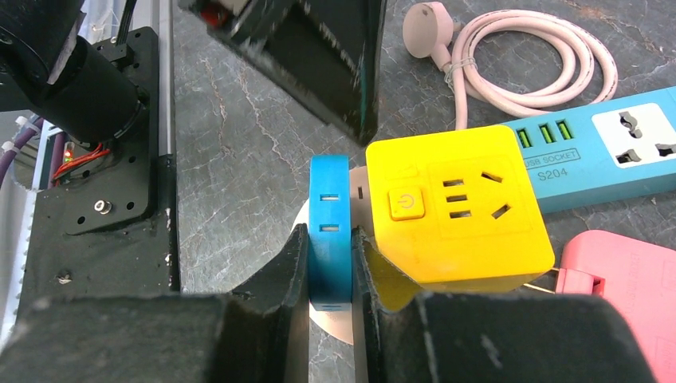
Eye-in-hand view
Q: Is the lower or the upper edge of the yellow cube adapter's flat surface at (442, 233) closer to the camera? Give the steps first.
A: Normal (right, down, forward): (-0.14, -0.40, -0.91)
Result: lower
